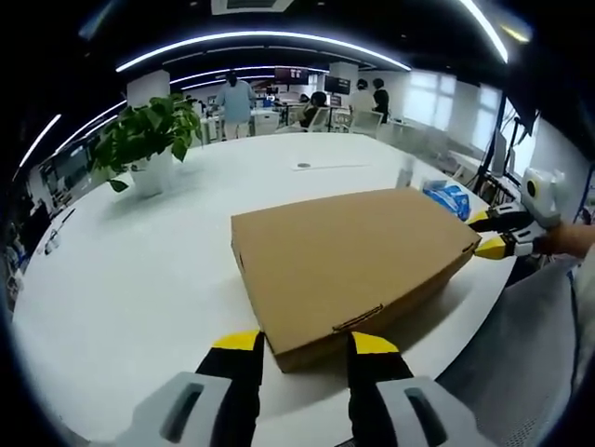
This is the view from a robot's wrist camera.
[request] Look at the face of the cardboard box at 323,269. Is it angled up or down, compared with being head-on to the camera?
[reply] up
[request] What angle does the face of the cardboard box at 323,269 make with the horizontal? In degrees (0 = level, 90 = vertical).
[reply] 2 degrees
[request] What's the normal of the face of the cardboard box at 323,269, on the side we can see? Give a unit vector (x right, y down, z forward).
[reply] x=-0.01, y=-0.80, z=-0.60
